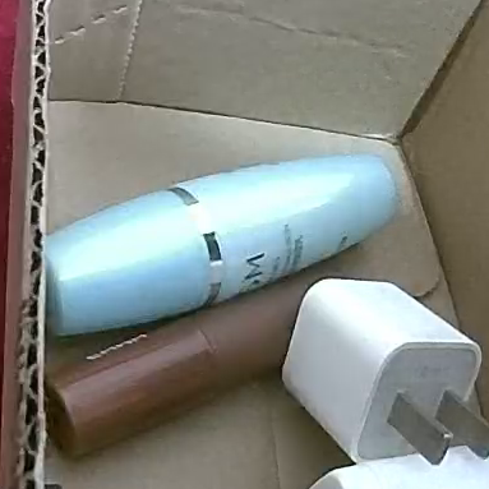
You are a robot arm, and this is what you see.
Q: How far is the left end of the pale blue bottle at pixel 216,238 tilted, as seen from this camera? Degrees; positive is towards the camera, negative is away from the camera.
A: 31
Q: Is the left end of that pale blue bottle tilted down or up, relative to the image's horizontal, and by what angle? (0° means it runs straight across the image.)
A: 20 deg down
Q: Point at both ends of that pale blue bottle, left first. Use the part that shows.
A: 39,304 and 392,173
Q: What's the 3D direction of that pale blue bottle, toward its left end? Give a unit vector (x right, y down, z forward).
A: x=-0.80, y=0.31, z=-0.51
